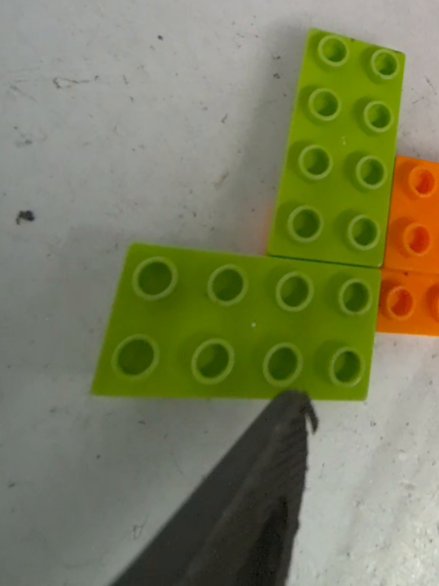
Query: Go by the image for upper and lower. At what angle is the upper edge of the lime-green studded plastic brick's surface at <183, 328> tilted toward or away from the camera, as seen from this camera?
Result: 3 degrees toward
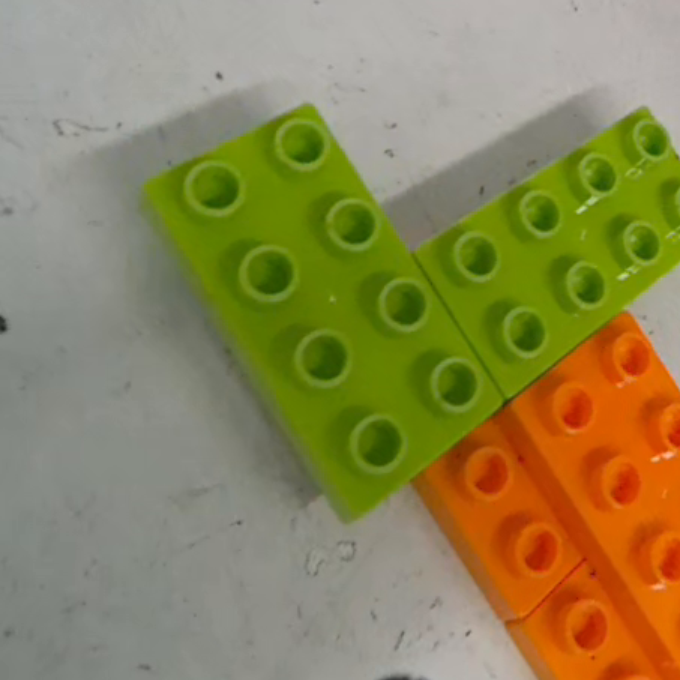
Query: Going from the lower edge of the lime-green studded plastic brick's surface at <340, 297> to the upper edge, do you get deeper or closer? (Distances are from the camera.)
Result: Deeper
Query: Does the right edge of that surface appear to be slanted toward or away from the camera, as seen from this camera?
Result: Away
